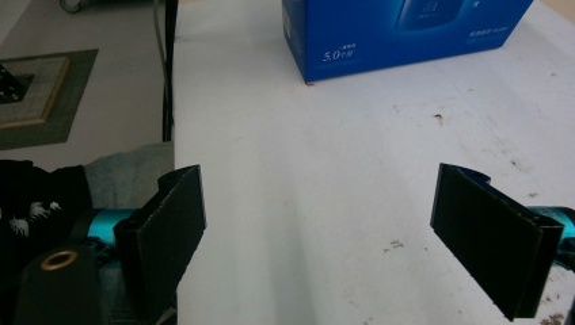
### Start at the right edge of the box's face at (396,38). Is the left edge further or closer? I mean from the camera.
Closer.

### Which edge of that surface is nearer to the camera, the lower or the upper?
Upper.

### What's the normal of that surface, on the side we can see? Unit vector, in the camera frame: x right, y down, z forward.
[0.23, 0.81, -0.54]

